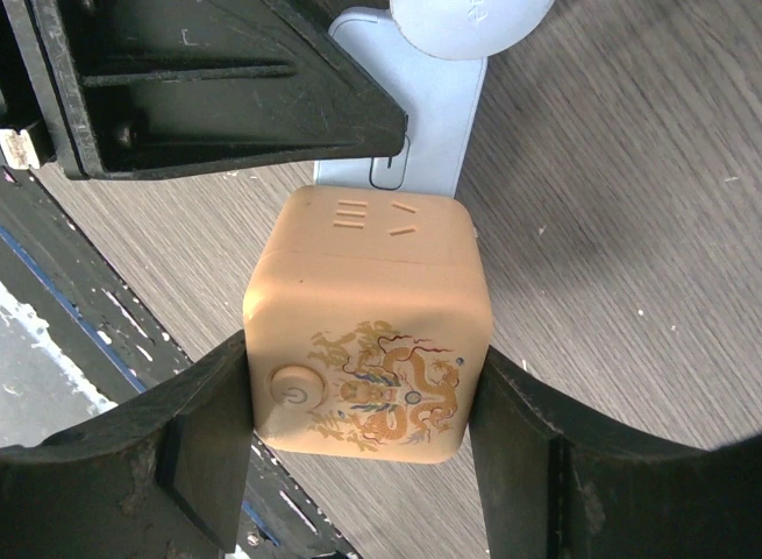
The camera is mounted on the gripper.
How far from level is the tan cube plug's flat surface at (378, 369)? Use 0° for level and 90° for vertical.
19 degrees
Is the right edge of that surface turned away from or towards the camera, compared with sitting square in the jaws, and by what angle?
4 degrees towards the camera
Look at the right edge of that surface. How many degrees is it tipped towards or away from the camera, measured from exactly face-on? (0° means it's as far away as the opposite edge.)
5 degrees towards the camera
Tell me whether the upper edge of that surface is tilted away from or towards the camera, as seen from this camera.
Towards the camera
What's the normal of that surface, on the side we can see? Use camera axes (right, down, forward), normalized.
x=-0.06, y=0.50, z=-0.87
